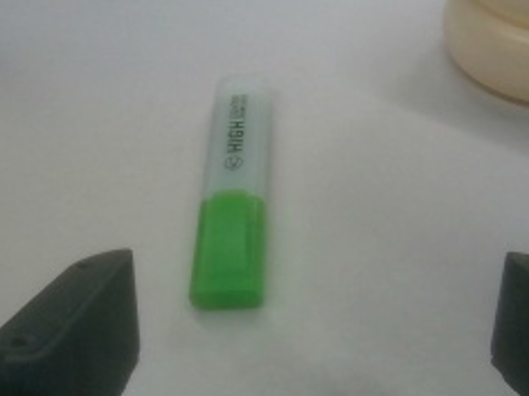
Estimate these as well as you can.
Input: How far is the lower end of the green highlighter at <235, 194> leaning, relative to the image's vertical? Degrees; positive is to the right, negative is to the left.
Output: -5
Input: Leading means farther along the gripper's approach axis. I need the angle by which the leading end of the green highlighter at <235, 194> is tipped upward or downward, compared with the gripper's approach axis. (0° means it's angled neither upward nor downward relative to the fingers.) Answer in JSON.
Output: {"direction": "up", "degrees": 34}
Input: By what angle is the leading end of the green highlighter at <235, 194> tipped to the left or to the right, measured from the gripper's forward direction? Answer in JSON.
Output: {"direction": "right", "degrees": 1}
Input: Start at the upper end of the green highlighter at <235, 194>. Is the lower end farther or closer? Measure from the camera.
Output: closer
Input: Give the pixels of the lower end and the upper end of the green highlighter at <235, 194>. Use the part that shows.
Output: <225, 309> and <244, 75>
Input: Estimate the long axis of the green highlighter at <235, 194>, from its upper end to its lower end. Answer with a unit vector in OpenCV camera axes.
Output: (-0.02, 0.73, -0.69)
